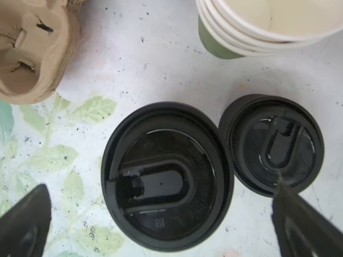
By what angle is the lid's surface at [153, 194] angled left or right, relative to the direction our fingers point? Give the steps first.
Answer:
Normal (right, down, forward): (0.01, 0.08, -1.00)
Fingers: (-0.05, -0.66, 0.75)
Result: Left by 3 degrees
